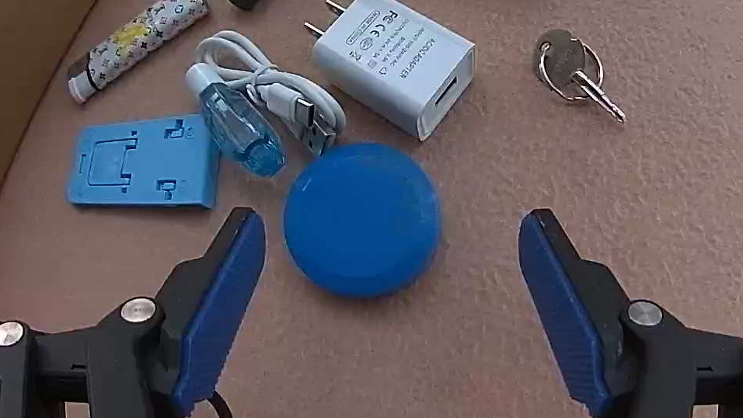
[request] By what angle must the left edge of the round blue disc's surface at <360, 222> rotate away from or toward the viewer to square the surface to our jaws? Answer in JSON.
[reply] {"turn": "toward", "degrees": 8}
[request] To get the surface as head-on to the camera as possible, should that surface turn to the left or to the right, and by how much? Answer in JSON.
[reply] {"turn": "right", "degrees": 11}
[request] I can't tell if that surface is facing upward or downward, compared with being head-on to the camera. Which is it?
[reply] up
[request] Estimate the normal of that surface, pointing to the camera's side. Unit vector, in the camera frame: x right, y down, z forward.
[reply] x=-0.17, y=-0.22, z=-0.96
